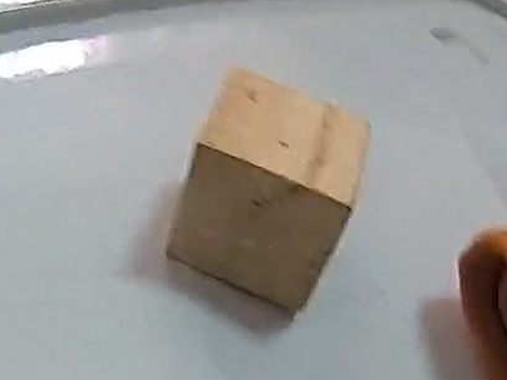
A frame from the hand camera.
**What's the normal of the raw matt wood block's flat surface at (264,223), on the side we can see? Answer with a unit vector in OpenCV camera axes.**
[-0.33, 0.61, -0.72]

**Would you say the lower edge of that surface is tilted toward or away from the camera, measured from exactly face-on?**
Away

